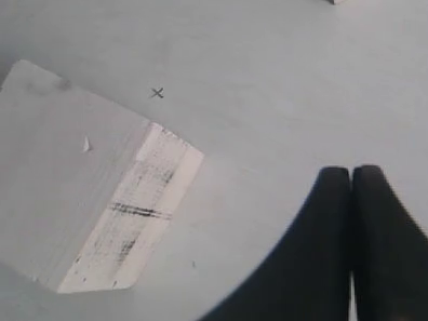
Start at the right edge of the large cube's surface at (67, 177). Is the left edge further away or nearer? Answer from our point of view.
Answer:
Further away
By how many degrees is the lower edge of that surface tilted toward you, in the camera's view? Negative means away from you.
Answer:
10
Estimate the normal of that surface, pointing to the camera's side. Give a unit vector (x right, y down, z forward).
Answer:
x=-0.28, y=-0.16, z=-0.95
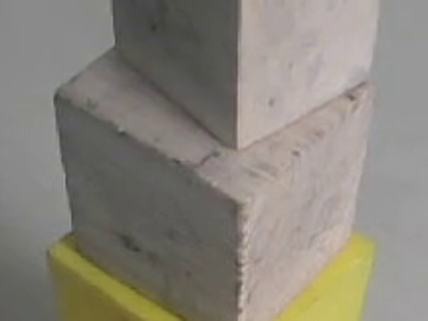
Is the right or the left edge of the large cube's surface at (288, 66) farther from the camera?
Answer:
Right
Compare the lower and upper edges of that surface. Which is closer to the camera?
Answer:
Upper
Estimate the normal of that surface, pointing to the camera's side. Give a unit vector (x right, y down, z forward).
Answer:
x=0.65, y=0.52, z=-0.55
